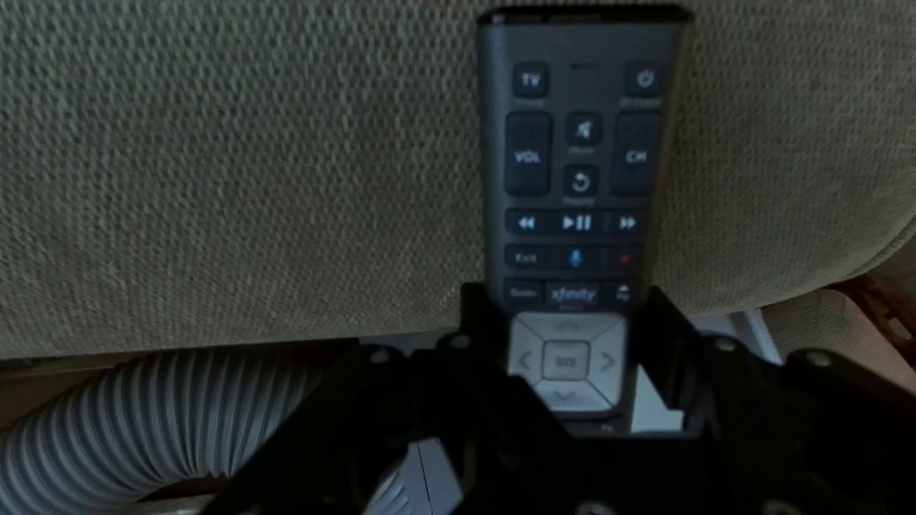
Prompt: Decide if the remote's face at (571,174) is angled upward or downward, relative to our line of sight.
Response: downward

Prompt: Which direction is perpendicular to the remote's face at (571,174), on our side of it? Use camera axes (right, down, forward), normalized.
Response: [-0.05, 0.45, -0.89]

